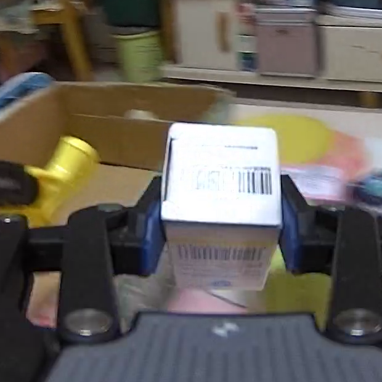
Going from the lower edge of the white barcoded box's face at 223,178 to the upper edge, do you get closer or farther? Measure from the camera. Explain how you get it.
Normal (right, down, forward): x=-0.03, y=-0.45, z=-0.89
Result: Farther
